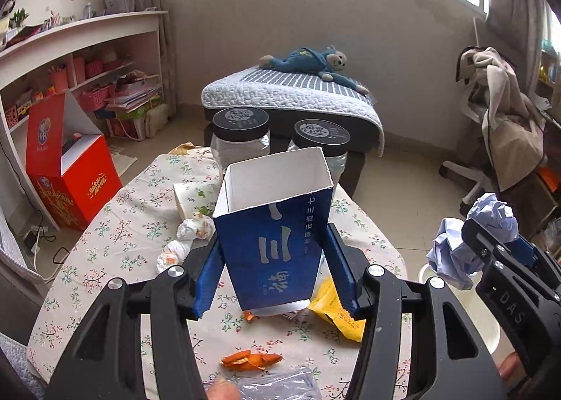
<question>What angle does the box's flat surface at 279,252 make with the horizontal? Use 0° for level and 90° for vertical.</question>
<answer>78°</answer>
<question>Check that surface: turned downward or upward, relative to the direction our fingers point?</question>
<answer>down</answer>
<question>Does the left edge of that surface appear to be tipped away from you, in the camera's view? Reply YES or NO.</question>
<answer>NO</answer>
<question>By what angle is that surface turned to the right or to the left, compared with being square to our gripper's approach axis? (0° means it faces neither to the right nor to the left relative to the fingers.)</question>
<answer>right by 11°</answer>
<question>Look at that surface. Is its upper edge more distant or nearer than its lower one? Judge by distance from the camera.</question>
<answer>nearer</answer>
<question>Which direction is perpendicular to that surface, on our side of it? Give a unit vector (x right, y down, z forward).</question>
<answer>(0.21, 0.53, -0.82)</answer>
